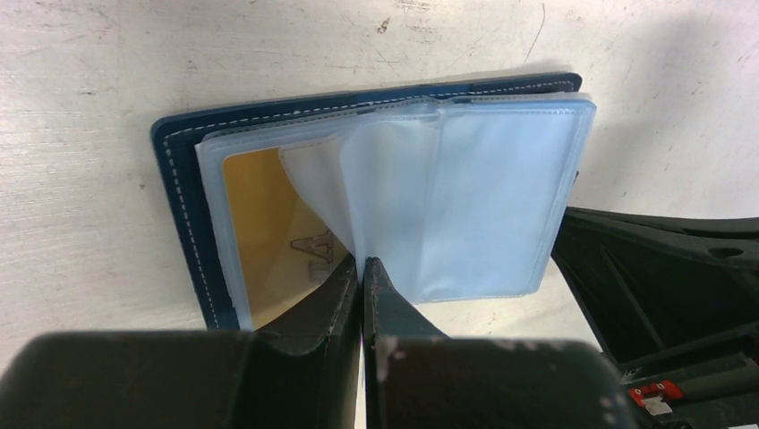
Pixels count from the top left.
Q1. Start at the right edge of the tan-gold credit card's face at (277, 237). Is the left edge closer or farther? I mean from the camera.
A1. Closer

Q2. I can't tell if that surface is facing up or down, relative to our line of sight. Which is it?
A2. Down

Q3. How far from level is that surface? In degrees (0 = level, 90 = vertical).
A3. 1 degree

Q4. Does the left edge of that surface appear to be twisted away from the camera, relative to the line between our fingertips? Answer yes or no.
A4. No

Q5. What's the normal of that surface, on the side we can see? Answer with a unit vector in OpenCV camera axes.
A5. (0.45, 0.51, -0.74)

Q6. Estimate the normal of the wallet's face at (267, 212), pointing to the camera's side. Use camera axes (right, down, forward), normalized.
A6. (0.38, 0.50, -0.78)

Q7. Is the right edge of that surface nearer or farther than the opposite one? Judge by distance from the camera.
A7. Farther

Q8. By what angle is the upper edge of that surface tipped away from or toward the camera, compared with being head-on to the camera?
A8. Toward by 30 degrees

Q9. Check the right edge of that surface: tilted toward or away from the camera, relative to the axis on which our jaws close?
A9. Away

